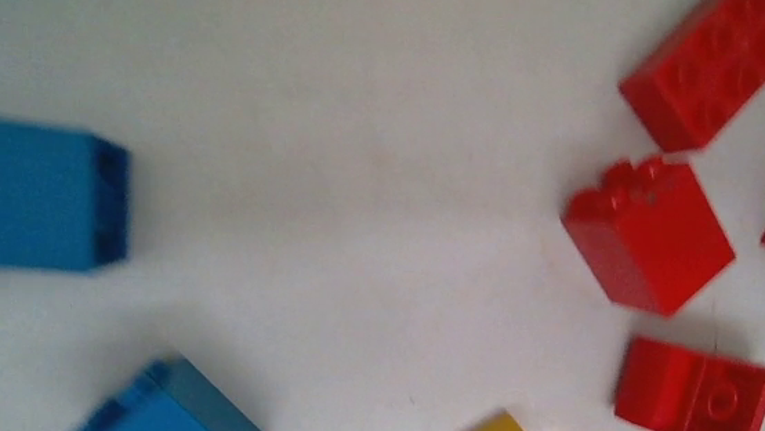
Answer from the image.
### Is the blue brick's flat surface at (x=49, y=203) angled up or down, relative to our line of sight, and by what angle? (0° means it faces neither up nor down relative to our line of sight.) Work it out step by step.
Normal (right, down, forward): x=0.20, y=0.01, z=-0.98
Result: 1 deg down

